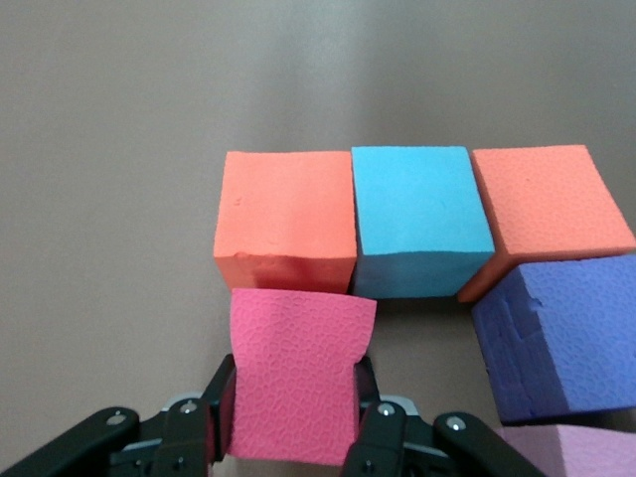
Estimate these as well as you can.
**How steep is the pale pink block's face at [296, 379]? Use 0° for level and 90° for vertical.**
7°

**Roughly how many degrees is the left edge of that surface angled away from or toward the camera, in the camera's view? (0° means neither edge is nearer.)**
0°

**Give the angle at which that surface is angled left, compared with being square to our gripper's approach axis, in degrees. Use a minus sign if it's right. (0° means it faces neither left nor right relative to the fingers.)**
-5

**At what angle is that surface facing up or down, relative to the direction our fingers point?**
up by 26°

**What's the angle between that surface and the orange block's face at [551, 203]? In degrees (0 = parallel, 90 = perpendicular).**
7°

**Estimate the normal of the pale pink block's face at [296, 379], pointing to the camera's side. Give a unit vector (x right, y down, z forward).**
(0.05, -0.37, -0.93)

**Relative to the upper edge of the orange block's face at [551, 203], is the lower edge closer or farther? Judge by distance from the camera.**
closer

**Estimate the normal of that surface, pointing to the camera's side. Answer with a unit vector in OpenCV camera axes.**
(0.00, -0.47, -0.88)

